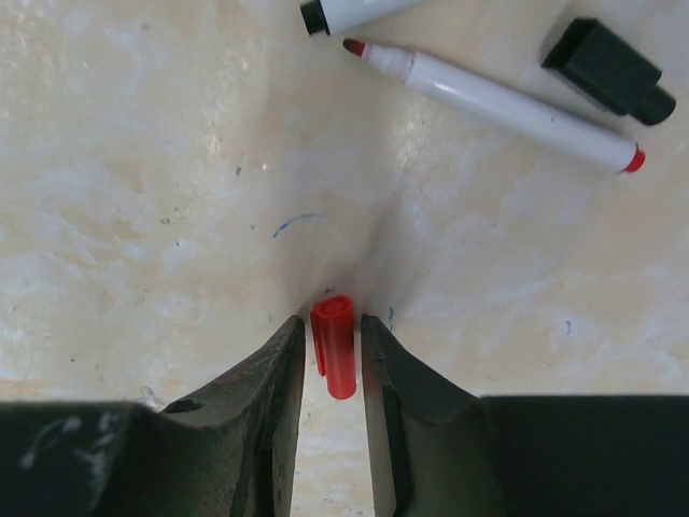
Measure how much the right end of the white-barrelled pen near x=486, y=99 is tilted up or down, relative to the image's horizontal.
22° down.
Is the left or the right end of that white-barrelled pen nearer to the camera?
The left end.
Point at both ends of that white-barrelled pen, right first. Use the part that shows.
x=643, y=163 and x=344, y=42
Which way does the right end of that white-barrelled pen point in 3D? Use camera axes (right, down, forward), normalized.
[0.94, 0.29, 0.16]
